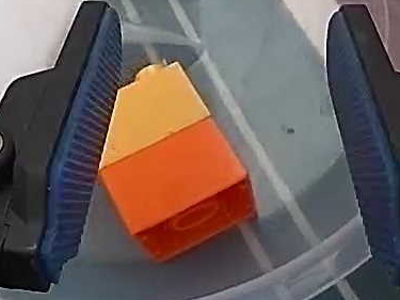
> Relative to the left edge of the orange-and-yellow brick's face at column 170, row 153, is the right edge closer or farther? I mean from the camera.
Closer
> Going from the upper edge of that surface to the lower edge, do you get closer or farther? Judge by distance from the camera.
Closer
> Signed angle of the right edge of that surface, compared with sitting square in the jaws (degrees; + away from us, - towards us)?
-7
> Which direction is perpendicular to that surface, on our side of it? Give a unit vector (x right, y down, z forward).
x=-0.13, y=-0.39, z=-0.91
